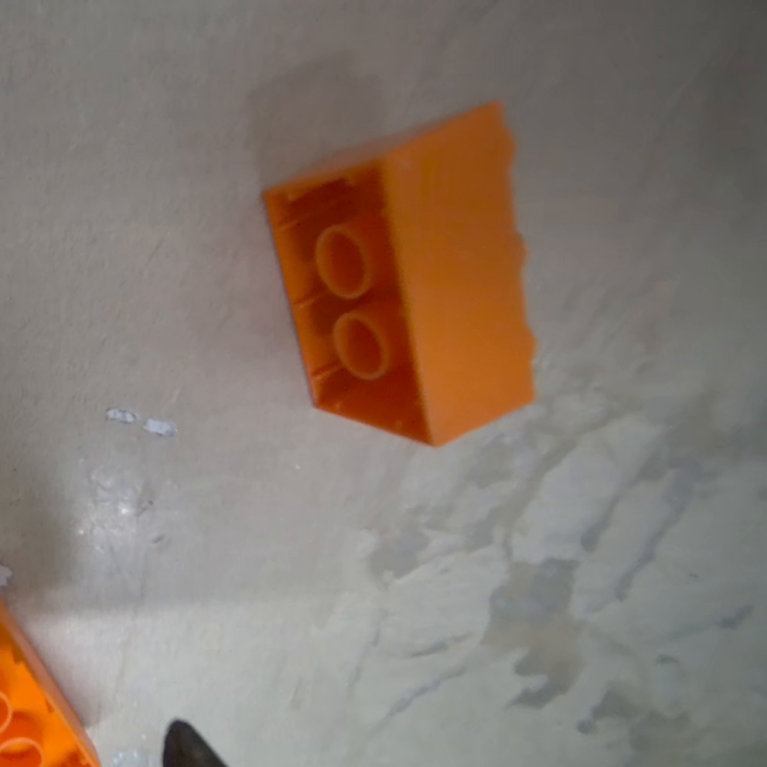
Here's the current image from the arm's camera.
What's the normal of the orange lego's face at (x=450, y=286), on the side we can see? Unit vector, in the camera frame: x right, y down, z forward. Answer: x=0.64, y=0.17, z=-0.75
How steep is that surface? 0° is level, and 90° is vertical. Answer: 1 degree.
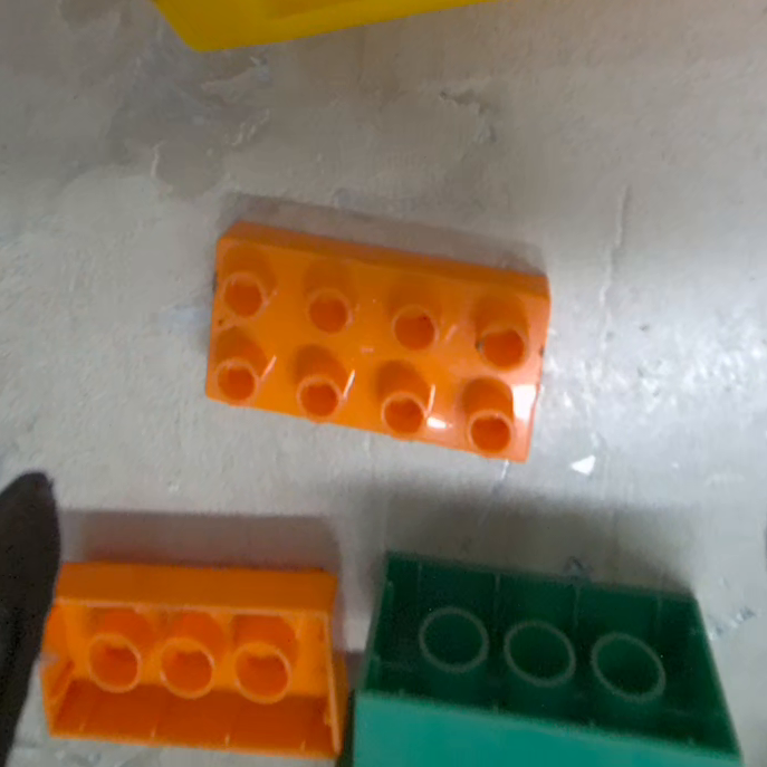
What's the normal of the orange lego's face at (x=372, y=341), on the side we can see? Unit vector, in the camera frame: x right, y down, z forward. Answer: x=-0.17, y=0.44, z=-0.88
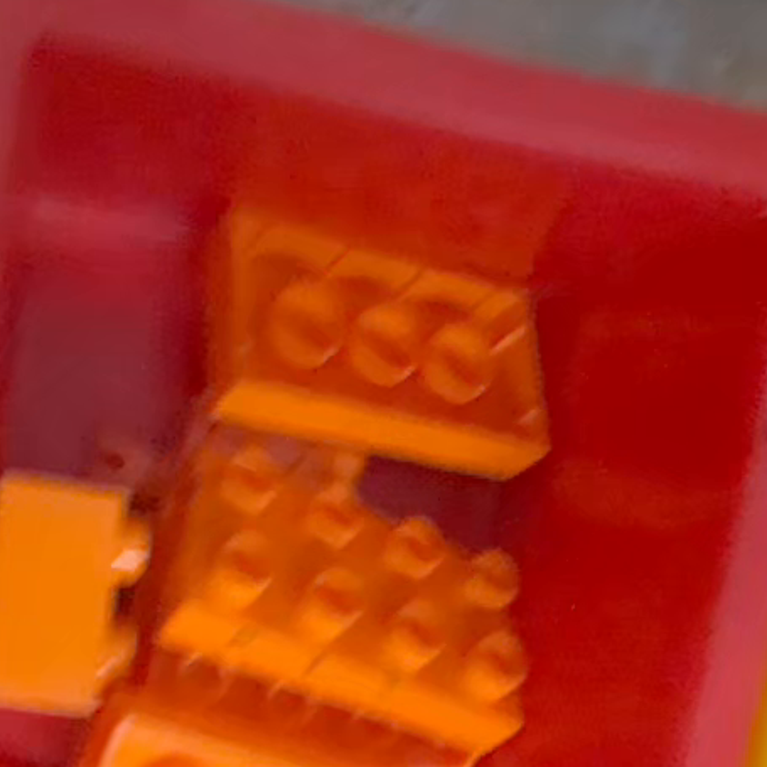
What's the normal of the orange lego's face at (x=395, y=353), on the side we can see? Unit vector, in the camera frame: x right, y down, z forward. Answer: x=0.50, y=-0.43, z=-0.75
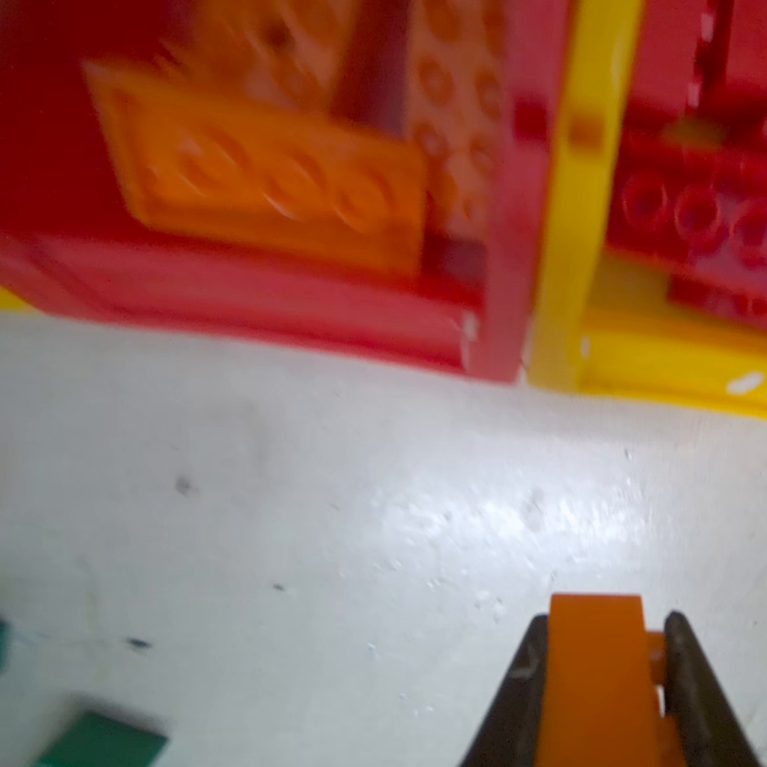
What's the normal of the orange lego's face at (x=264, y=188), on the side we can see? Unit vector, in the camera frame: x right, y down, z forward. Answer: x=-0.11, y=0.58, z=-0.81
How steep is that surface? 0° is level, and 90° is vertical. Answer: 24 degrees.
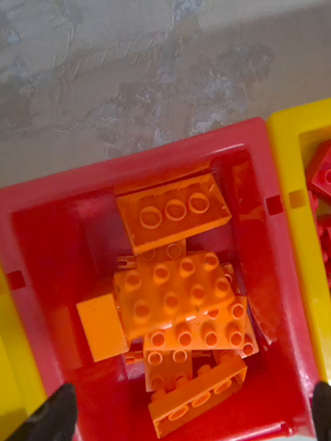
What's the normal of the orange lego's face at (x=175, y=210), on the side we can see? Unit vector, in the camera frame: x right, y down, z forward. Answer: x=0.01, y=-0.40, z=-0.92
